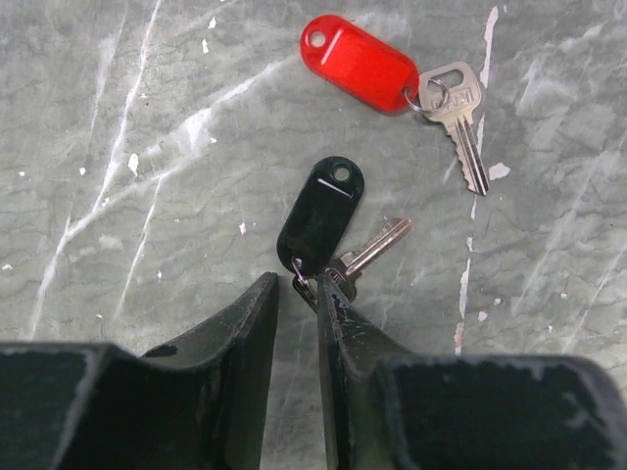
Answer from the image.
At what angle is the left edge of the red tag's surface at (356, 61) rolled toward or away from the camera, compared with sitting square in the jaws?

2 deg away

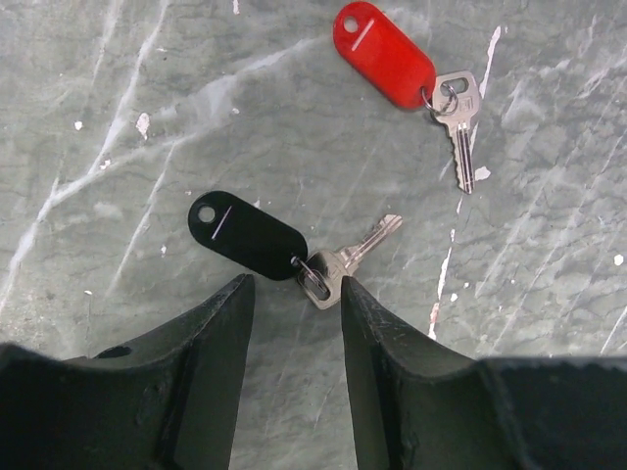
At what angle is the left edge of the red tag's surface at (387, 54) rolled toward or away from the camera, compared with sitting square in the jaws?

13 deg toward

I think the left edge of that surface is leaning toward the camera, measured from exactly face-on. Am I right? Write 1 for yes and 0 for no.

1

